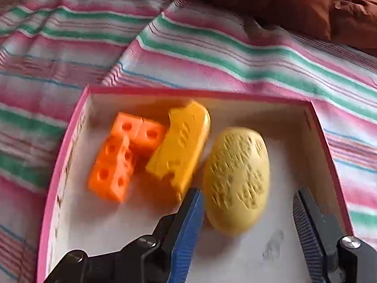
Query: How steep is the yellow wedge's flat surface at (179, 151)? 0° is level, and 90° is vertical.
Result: 7°
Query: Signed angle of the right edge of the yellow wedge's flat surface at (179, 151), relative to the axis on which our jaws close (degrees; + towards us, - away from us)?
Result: -9
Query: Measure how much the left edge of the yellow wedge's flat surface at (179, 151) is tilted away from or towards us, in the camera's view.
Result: away from us by 5°
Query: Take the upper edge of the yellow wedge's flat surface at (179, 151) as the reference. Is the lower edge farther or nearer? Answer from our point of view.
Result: nearer
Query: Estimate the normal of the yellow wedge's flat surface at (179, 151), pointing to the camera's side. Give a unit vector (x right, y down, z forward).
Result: x=-0.04, y=-0.48, z=-0.87
